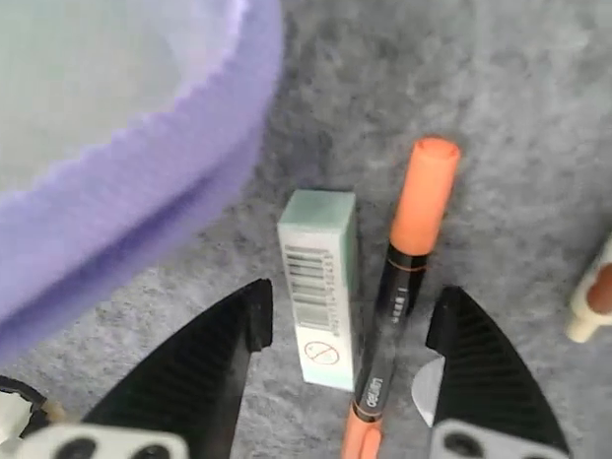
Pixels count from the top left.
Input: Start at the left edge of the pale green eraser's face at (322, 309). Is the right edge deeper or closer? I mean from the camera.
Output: closer
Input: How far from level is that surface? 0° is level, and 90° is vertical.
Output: 0°
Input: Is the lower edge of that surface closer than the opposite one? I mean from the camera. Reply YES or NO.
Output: NO
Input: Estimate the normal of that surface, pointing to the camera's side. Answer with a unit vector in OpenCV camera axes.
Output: x=-0.21, y=0.56, z=-0.80
